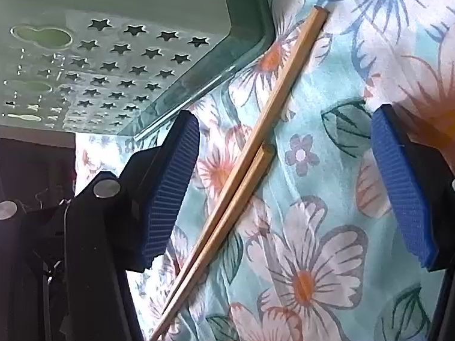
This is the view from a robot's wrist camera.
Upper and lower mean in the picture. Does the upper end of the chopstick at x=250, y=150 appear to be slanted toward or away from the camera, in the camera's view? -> toward the camera
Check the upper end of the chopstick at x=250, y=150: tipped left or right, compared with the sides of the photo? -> right
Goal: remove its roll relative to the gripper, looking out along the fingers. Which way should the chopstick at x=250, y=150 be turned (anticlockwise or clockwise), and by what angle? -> turn it anticlockwise by 25 degrees
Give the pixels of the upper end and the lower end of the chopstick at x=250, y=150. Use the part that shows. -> x=323, y=8 and x=175, y=288
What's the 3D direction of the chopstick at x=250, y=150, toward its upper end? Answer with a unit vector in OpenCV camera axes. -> x=0.38, y=-0.74, z=-0.55
